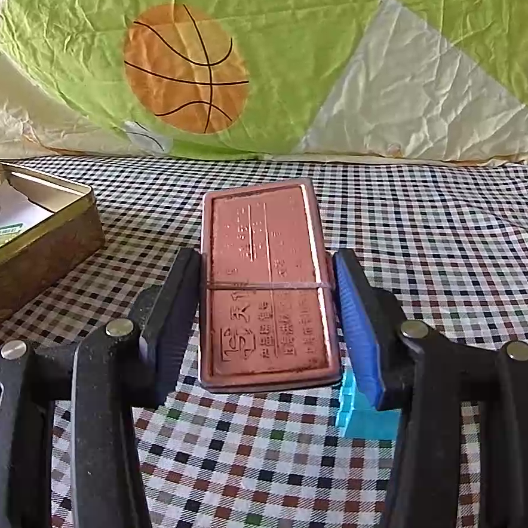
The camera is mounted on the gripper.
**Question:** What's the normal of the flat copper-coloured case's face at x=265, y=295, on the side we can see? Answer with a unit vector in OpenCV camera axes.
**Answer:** x=-0.11, y=-0.43, z=-0.89

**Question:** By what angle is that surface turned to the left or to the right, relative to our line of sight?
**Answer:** left by 7 deg

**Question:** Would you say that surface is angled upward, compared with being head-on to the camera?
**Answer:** yes

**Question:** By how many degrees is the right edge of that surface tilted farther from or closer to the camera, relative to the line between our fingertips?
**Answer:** closer by 7 deg

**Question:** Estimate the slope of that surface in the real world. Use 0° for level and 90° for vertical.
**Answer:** 27 deg

